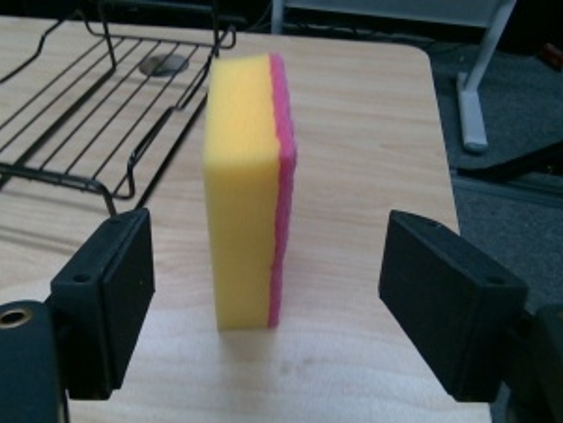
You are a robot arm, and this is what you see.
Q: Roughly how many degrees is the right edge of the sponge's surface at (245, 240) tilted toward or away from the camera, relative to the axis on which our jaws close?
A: Away by 3°.
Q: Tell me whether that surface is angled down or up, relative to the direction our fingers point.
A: Down.
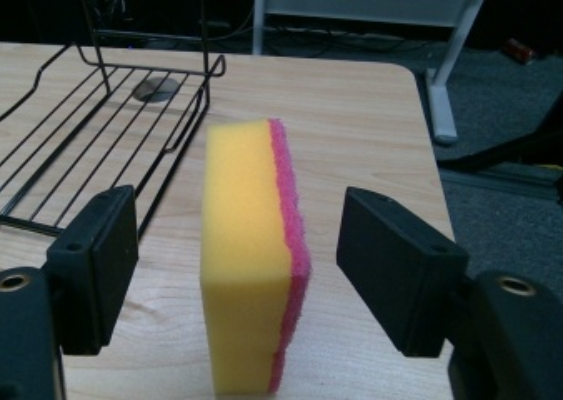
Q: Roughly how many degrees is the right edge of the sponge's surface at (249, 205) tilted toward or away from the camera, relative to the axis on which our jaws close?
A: Toward by 7°.
